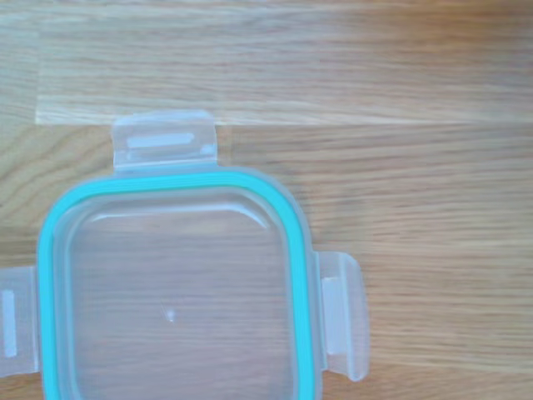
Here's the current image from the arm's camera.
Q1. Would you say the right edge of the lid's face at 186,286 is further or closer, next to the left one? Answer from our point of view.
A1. Closer.

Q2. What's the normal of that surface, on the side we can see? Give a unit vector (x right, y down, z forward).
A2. (-0.19, -0.06, -0.98)

